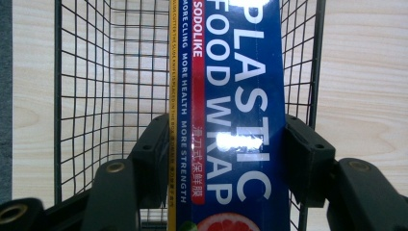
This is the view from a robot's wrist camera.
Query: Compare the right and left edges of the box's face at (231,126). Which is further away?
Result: Right.
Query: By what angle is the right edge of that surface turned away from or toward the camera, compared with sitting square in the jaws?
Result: 7 deg away.
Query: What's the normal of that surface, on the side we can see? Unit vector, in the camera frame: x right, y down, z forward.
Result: (0.12, -0.15, -0.98)
